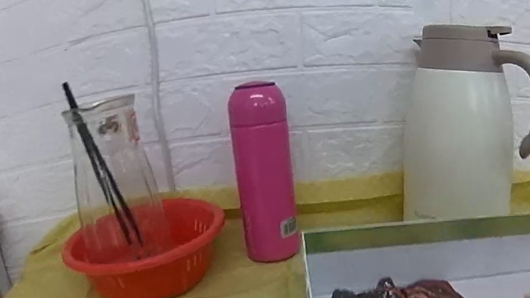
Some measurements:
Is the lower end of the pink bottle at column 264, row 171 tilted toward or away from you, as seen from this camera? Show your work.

Ends: lower column 274, row 261; upper column 256, row 81
Axis, upper to lower (right, down, forward): (0.10, 0.98, 0.18)
Result: Away from me

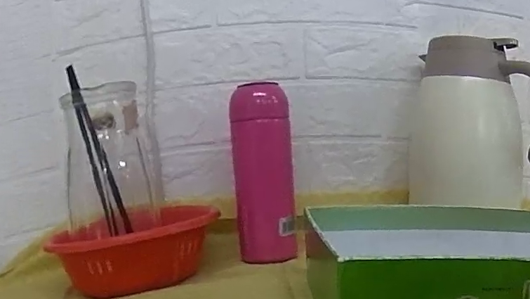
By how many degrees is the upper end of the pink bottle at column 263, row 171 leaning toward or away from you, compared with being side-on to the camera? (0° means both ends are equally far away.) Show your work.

Ends: upper column 260, row 82; lower column 267, row 262
Axis, lower to upper (right, down, forward): (-0.04, -1.00, 0.01)
Result: Toward me by 2 degrees

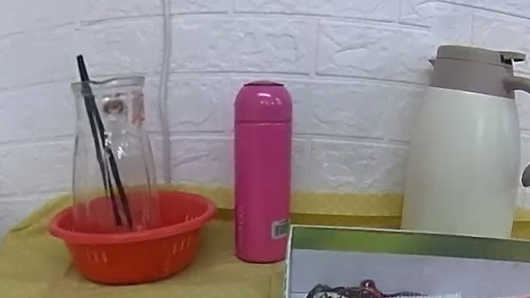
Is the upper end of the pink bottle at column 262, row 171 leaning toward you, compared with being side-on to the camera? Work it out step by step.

Ends: upper column 265, row 81; lower column 260, row 262
Axis, lower to upper (right, down, forward): (0.03, -0.99, -0.10)
Result: Yep

